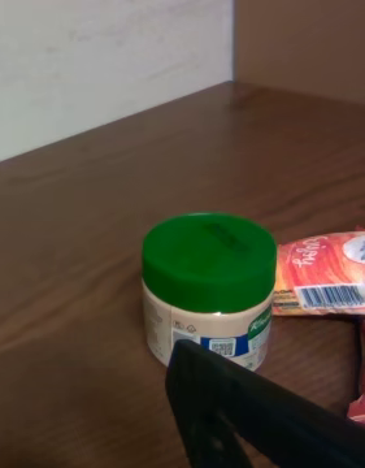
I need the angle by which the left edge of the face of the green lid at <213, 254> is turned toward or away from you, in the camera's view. Toward me by 3 degrees
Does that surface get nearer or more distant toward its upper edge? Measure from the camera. More distant
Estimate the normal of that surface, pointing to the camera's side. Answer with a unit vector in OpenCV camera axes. [-0.01, -0.78, -0.63]
